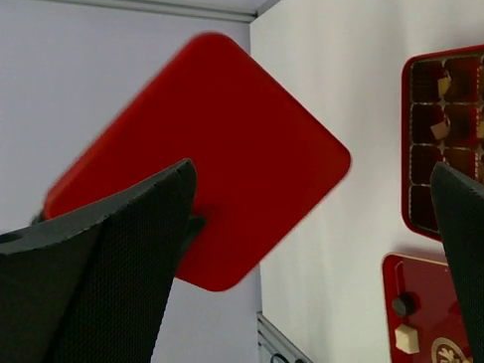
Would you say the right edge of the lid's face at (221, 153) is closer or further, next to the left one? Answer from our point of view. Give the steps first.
Normal (right, down, forward): [0.23, 0.46, -0.86]
Result: further

